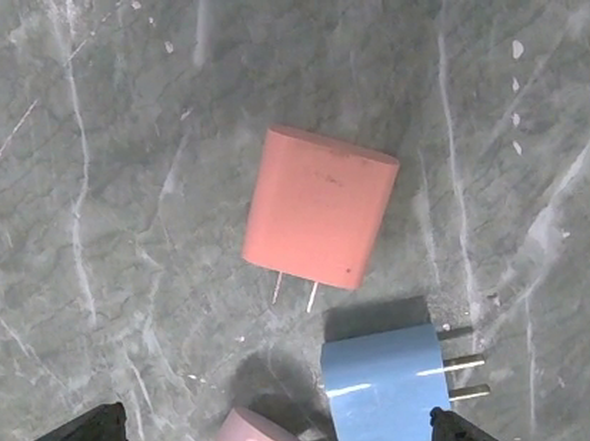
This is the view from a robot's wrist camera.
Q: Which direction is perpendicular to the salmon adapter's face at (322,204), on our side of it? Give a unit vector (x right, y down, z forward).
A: x=-0.10, y=0.20, z=-0.98
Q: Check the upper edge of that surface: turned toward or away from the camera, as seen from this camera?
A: Toward the camera
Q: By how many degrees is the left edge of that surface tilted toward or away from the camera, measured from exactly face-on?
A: 3 degrees away from the camera
